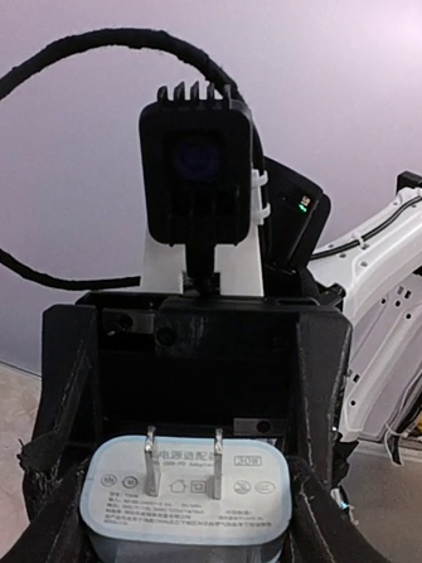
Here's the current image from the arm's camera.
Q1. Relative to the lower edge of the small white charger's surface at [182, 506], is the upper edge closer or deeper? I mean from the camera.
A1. Deeper

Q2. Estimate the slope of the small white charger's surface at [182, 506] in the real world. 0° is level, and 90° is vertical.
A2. 22°

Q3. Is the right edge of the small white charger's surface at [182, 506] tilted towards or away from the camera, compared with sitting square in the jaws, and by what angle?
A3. 1° away from the camera

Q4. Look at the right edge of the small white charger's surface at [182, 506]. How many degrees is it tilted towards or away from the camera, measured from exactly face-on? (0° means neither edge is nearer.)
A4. 0°

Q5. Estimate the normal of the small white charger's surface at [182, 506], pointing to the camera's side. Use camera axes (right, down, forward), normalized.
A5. x=0.03, y=-0.83, z=-0.55

